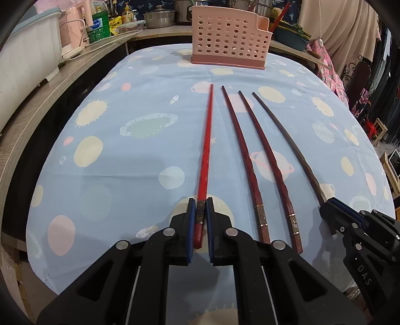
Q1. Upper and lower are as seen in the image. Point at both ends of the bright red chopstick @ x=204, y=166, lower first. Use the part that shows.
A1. x=197, y=248 and x=211, y=83

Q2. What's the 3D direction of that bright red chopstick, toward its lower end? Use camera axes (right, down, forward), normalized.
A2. x=-0.09, y=0.83, z=-0.55

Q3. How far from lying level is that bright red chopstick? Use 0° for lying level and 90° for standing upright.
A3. 0°

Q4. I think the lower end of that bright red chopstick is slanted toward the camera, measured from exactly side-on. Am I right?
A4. yes

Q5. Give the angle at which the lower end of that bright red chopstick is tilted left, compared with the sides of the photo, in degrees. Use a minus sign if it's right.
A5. 5

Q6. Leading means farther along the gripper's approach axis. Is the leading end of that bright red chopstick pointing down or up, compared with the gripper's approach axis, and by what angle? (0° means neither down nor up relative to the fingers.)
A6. 41° up

